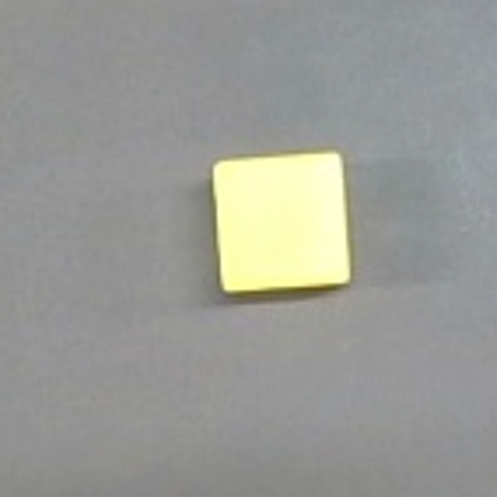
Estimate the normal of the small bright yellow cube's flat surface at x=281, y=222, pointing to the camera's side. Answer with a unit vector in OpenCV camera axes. (-0.10, 0.02, -0.99)
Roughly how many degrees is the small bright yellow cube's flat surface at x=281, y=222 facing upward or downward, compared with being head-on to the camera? 0 degrees
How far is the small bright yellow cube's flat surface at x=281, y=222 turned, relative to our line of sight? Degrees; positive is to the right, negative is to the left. -4
